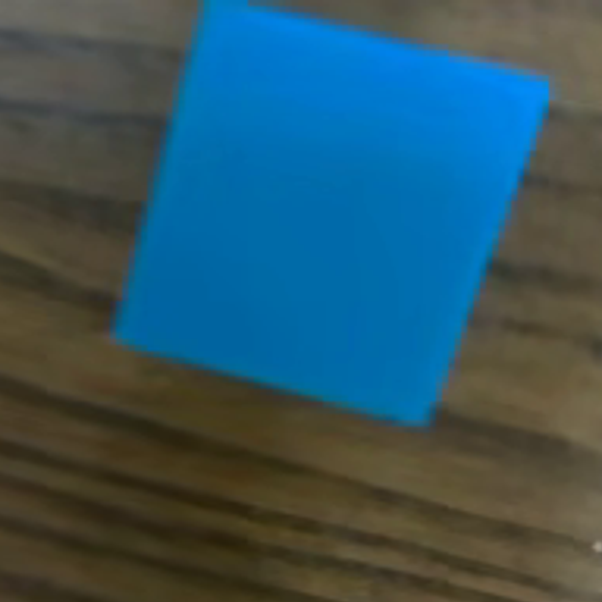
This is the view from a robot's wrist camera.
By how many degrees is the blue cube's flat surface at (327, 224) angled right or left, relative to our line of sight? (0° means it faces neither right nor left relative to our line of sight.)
4 deg right.

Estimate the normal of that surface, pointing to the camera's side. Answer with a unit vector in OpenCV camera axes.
(0.04, 0.03, -1.00)

